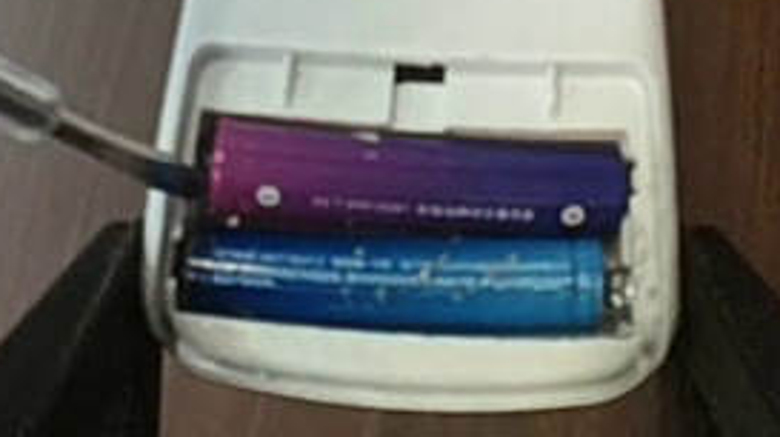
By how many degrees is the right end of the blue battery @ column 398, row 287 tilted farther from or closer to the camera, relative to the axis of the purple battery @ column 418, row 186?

0 degrees

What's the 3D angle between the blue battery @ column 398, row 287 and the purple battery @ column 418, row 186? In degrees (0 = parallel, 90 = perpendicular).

3 degrees

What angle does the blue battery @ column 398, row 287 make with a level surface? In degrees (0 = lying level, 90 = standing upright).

48 degrees

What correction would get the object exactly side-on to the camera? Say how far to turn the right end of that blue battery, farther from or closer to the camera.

turn it 1 degree farther from the camera

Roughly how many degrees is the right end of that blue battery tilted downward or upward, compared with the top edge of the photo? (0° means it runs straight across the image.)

2 degrees down

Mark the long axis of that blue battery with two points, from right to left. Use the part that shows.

column 615, row 288 and column 181, row 270

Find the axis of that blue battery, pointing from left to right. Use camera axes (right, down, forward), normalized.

x=1.00, y=0.04, z=-0.03

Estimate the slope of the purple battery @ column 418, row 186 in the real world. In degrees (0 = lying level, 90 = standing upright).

48 degrees

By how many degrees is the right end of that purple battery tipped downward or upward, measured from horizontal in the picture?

5 degrees down

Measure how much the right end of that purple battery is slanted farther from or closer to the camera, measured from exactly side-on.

1 degree closer

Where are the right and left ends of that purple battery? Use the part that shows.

column 629, row 197 and column 209, row 163

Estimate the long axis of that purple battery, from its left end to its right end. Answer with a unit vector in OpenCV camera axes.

x=0.99, y=0.09, z=-0.04

